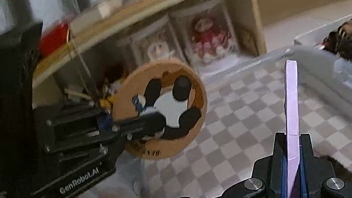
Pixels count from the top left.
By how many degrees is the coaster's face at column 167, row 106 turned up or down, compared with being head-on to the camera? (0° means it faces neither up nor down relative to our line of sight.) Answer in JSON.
{"direction": "down", "degrees": 24}
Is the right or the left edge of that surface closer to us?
the left edge
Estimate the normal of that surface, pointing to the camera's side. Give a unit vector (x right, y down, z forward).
x=0.41, y=0.36, z=-0.84
